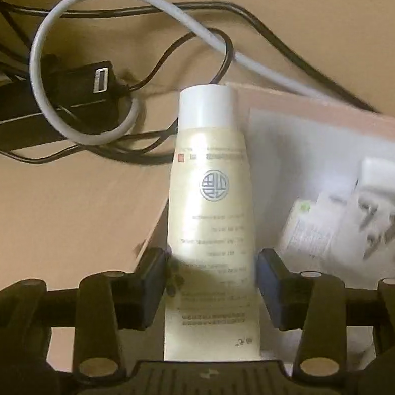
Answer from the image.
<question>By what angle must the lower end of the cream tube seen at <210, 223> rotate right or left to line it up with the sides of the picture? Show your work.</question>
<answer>Ends: lower <213, 362>; upper <208, 84>
Result: Turn it 1 deg left.</answer>
